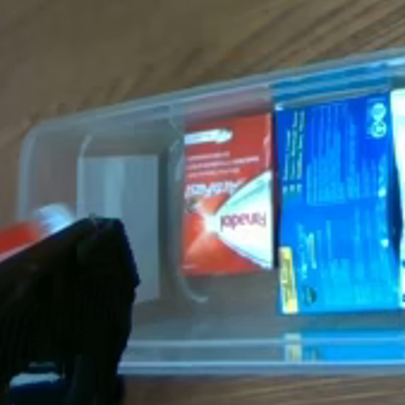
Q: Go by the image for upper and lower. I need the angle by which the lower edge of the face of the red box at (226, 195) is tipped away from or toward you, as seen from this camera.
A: 2° away
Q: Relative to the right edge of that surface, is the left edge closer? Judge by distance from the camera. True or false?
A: false
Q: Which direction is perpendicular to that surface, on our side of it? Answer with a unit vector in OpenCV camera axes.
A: x=-0.72, y=0.03, z=-0.69
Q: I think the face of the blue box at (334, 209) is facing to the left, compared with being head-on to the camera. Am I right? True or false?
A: true
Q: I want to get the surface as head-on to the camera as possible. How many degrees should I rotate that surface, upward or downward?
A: turn it 4° up
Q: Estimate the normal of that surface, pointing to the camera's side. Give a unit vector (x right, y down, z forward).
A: x=-0.74, y=0.03, z=-0.67
